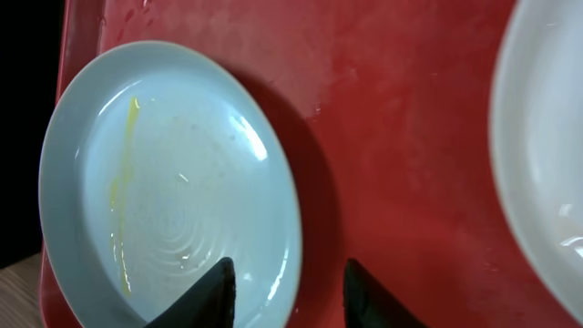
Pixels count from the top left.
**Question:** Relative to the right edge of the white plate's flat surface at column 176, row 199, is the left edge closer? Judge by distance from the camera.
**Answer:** No.

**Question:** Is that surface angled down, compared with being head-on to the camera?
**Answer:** Yes.

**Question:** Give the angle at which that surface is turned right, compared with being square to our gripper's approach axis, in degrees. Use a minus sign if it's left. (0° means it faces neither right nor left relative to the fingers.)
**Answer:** -24

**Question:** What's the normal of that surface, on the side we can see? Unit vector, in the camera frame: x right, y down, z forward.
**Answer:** [-0.38, 0.08, -0.92]

